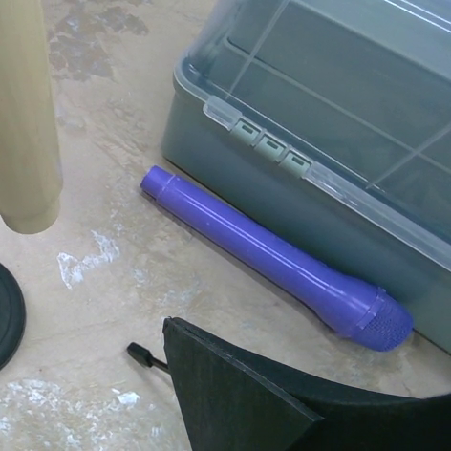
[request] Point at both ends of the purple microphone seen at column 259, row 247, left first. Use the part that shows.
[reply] column 147, row 173 and column 402, row 342
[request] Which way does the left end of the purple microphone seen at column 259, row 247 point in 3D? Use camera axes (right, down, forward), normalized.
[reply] (-0.82, -0.58, 0.00)
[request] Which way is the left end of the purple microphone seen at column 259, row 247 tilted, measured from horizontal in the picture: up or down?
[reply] up
